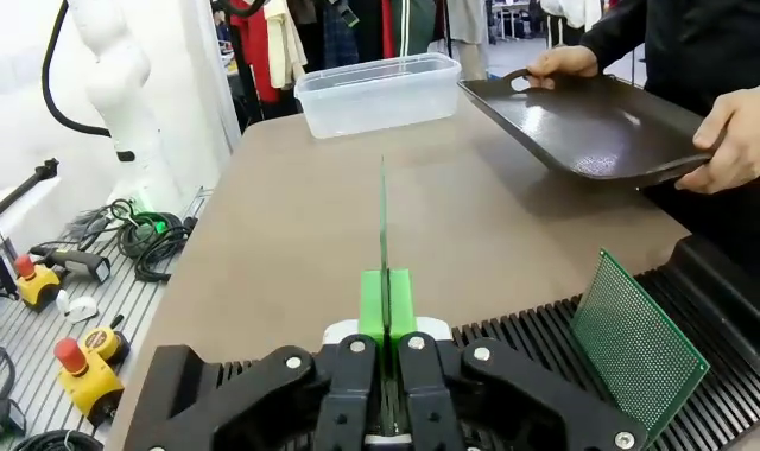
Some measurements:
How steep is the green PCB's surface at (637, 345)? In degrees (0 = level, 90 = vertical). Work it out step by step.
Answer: Normal (right, down, forward): [-0.99, -0.01, -0.16]
Up: [-0.14, -0.84, -0.52]
Result: 77 degrees
